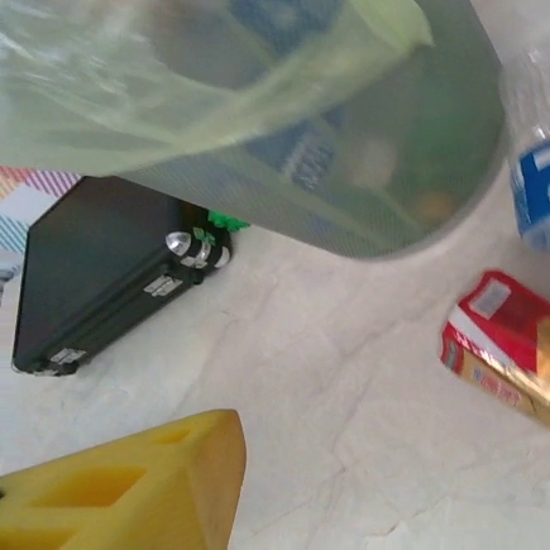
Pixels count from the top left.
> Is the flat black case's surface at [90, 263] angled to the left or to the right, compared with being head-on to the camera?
left
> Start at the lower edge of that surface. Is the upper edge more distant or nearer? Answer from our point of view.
more distant
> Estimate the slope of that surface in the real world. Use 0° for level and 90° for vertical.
1°
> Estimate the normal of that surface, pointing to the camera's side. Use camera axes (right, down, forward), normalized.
x=-0.71, y=-0.25, z=-0.66
